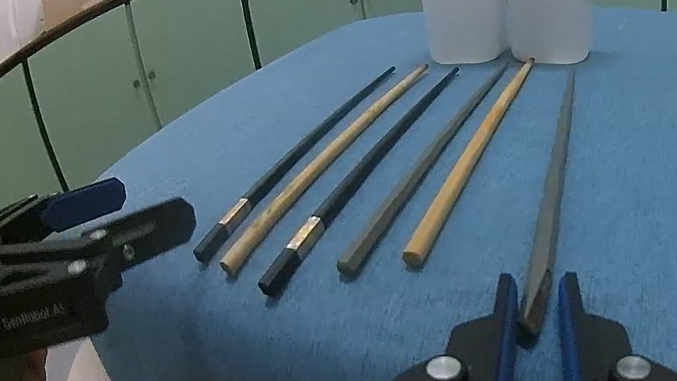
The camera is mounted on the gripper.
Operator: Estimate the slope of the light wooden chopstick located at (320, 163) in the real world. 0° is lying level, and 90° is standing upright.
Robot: 0 degrees
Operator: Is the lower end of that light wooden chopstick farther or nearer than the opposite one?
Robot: nearer
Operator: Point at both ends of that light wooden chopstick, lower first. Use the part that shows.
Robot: (224, 270) and (427, 65)
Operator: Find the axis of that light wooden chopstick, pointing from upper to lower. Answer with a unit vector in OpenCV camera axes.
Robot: x=-0.50, y=0.56, z=-0.67
